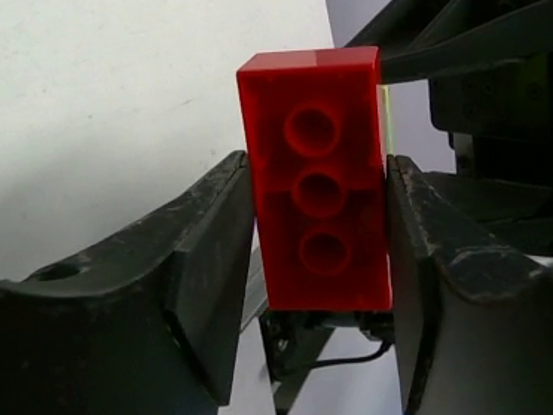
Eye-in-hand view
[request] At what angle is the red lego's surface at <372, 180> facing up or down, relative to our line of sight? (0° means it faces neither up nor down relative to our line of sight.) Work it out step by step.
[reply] Normal (right, down, forward): x=-0.18, y=0.47, z=-0.87
Result: 26 deg down
